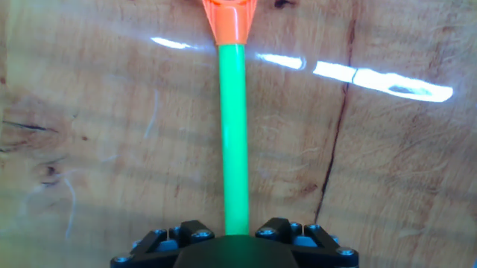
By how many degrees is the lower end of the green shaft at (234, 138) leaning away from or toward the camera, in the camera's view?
away by 5°
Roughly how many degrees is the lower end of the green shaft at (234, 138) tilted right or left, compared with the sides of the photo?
right by 3°
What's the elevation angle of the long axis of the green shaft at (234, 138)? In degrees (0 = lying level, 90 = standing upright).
10°
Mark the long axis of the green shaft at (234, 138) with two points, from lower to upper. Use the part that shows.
(239, 234) and (230, 44)
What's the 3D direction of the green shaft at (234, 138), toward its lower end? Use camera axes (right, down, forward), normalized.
[0.04, 1.00, 0.06]
